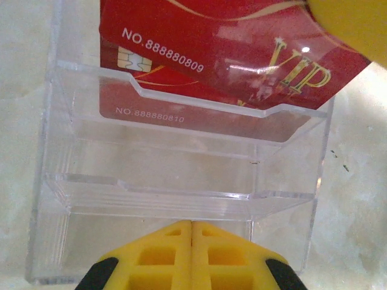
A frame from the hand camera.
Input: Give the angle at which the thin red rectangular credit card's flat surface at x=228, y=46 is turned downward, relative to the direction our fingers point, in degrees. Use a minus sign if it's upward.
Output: 25
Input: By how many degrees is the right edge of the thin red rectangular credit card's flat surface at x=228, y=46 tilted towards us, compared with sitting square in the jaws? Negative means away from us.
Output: -4
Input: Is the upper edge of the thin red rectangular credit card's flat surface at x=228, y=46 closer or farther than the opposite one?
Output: Closer.
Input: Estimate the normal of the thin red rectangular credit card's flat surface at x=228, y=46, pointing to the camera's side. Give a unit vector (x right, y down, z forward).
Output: x=0.07, y=0.77, z=-0.63
